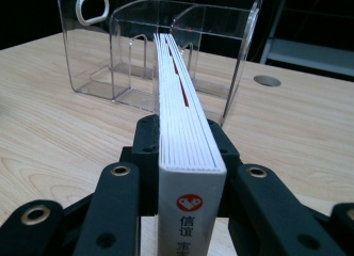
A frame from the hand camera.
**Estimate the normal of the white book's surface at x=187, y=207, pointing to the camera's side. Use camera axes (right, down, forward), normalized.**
(0.07, 0.50, -0.86)

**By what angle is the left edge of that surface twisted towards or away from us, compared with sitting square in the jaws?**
1° away

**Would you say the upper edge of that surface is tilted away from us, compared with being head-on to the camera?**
no

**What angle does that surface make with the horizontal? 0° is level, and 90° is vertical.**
83°

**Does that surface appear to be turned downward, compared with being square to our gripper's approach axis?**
yes

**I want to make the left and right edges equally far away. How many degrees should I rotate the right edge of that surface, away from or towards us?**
turn it 8° towards us

